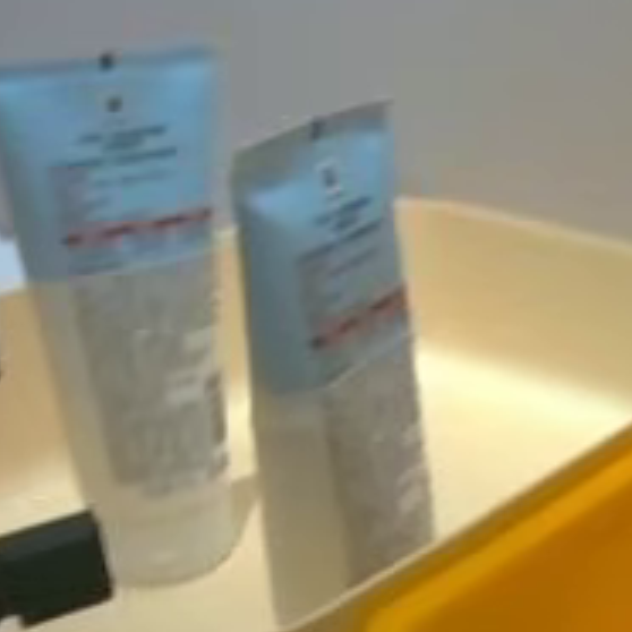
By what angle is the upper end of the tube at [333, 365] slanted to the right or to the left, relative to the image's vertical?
to the left by 7 degrees
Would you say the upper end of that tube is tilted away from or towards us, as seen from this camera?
towards us
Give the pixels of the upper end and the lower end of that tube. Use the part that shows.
[302, 106] and [364, 612]
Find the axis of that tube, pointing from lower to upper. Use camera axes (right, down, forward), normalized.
x=-0.10, y=-0.97, z=-0.21
